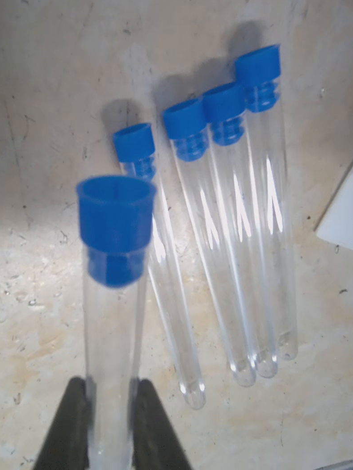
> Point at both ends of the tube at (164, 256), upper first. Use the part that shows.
(138, 124) and (193, 410)
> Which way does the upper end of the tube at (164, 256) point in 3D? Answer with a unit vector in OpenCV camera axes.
[-0.14, -0.84, -0.52]
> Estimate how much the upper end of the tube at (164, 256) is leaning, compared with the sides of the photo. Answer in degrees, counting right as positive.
-11
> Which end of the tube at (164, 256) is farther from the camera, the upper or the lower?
the lower end
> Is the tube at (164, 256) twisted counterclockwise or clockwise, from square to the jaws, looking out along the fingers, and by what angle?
15 deg counterclockwise
